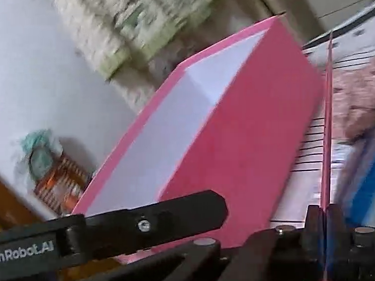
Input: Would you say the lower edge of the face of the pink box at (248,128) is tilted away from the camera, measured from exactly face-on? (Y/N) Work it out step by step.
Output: Normal (right, down, forward): (0.56, -0.15, -0.82)
Result: N
